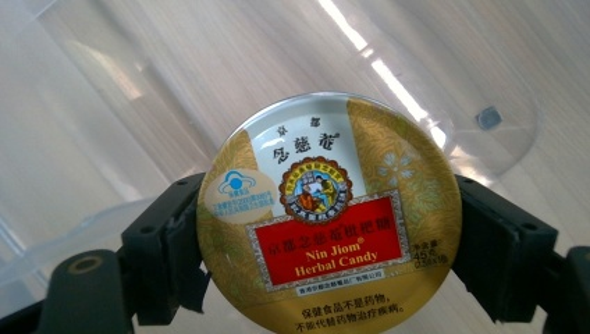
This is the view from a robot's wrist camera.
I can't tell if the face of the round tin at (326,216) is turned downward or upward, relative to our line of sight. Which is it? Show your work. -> Normal (right, down, forward): x=-0.02, y=0.23, z=-0.97
Result: Down
